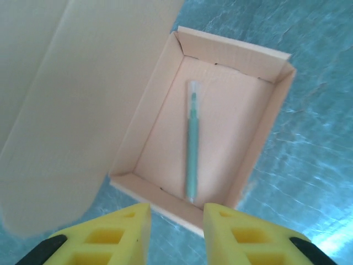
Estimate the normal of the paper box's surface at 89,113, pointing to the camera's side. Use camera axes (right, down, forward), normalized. x=0.89, y=0.33, z=-0.31
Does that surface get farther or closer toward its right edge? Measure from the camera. farther
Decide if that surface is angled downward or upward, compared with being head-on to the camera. downward
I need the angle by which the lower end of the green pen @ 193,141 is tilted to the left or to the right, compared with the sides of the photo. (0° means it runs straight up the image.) 2 degrees to the left
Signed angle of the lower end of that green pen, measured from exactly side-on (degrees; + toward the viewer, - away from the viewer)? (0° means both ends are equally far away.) 5
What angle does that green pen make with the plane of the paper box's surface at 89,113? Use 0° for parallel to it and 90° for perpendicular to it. 19 degrees
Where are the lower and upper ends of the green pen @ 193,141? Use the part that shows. 190,202 and 194,80
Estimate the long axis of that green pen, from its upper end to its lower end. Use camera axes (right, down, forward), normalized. x=-0.04, y=0.99, z=-0.12
